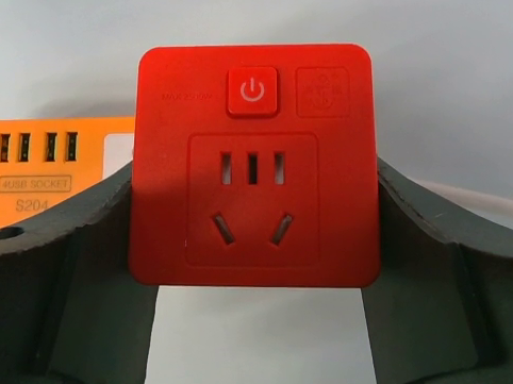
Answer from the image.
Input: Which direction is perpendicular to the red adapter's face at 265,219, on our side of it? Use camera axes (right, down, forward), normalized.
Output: [-0.02, 0.01, -1.00]
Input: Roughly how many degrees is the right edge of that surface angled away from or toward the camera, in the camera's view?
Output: 0 degrees
